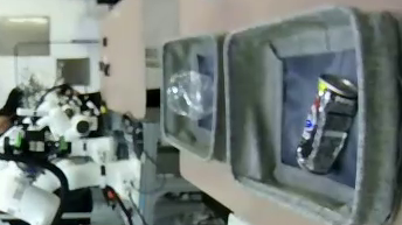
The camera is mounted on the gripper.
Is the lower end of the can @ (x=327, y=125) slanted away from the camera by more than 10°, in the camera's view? yes
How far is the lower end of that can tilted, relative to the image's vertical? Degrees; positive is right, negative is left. -20
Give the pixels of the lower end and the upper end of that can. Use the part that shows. (x=309, y=171) and (x=344, y=77)
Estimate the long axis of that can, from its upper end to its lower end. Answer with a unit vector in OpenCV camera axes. (-0.21, 0.87, 0.44)
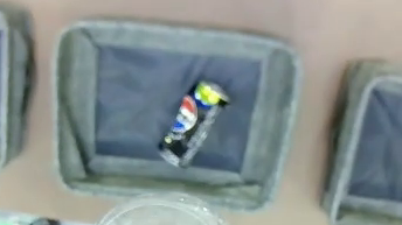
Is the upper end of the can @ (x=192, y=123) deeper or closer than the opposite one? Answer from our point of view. closer
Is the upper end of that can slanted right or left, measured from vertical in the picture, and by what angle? 30° right
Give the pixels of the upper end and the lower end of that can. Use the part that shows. (x=214, y=83) and (x=169, y=162)
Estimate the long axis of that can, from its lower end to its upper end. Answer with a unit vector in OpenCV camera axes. (0.48, -0.85, -0.22)
